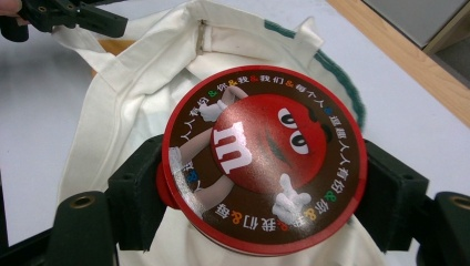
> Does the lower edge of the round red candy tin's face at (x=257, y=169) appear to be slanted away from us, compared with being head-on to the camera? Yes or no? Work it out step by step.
Normal (right, down, forward): (0.02, -0.43, -0.90)
Result: No
